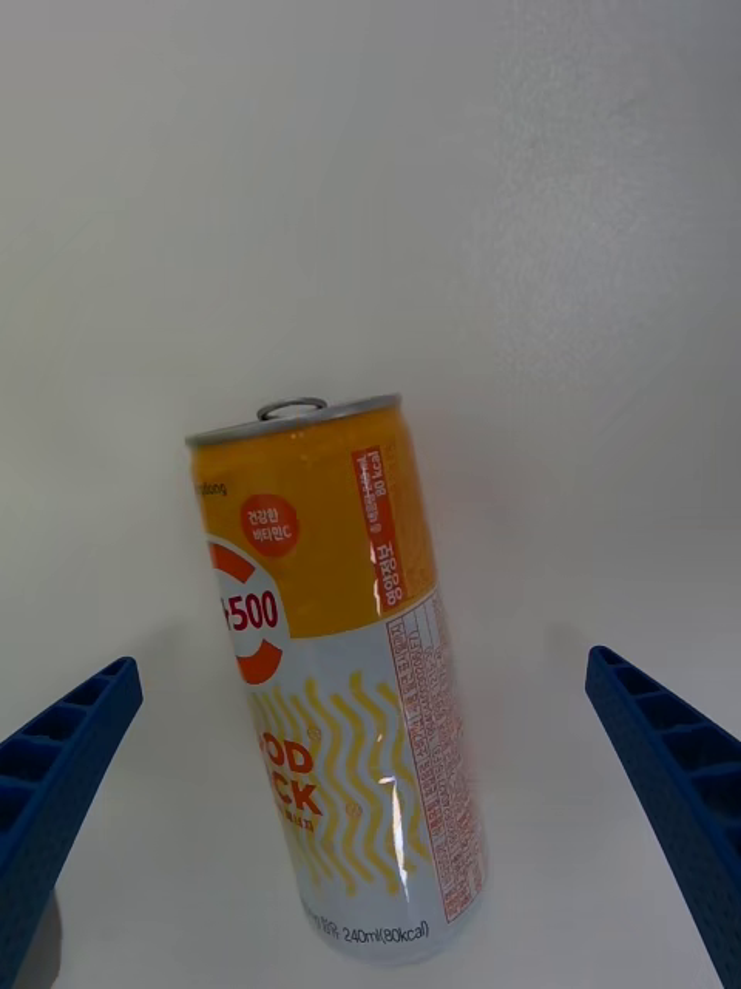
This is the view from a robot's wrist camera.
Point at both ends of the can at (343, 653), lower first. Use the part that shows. (405, 962) and (293, 399)
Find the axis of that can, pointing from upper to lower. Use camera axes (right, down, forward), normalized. (0.18, 0.97, 0.15)
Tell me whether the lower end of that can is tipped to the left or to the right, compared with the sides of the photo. right
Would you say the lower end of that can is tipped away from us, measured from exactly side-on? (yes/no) yes
